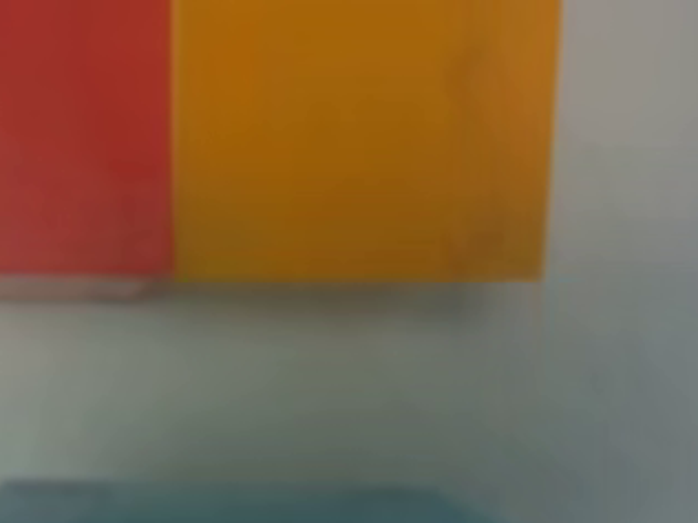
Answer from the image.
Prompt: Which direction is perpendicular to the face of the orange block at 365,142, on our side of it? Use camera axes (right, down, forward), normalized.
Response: [0.22, 0.00, -0.97]

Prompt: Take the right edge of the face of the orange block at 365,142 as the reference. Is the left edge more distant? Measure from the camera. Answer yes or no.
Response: No

